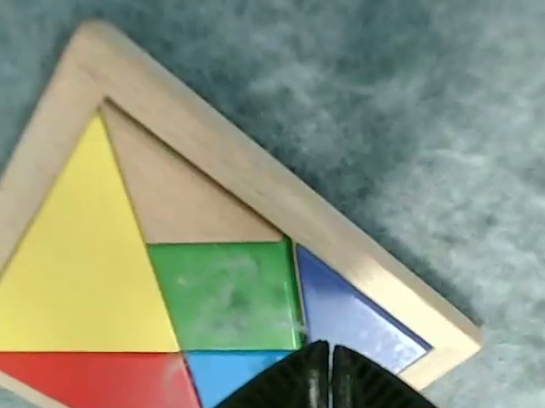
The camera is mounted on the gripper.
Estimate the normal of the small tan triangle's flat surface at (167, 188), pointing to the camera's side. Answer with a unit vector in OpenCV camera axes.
[-0.19, 0.48, -0.85]
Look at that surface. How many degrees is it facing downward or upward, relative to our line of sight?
Down by 30 deg
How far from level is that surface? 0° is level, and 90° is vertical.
3 deg
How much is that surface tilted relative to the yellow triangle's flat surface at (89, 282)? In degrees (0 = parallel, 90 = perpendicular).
7 deg
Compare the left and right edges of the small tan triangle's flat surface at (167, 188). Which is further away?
Left
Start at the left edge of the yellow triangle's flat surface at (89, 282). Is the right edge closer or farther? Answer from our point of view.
Closer
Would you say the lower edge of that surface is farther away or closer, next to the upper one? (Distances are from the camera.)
Farther away
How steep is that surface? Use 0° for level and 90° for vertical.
7 deg
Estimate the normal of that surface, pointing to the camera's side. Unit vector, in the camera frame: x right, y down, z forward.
[-0.12, 0.42, -0.90]
